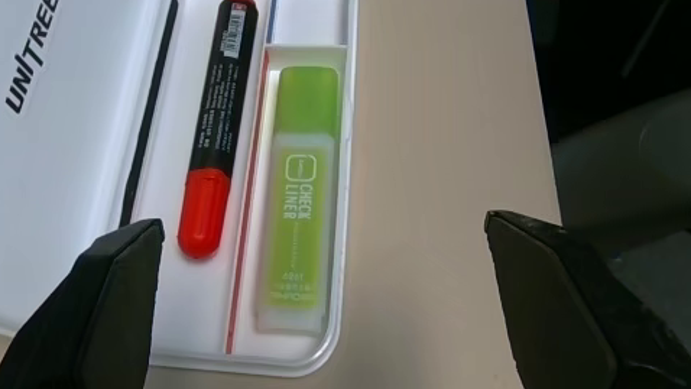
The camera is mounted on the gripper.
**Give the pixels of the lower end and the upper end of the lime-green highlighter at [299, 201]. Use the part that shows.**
[291, 333] and [306, 66]

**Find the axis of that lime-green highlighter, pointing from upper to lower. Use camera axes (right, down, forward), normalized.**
(-0.02, 0.90, -0.44)

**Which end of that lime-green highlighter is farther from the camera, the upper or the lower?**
The upper end.

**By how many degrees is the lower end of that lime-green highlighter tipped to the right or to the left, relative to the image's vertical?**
3 degrees to the left.

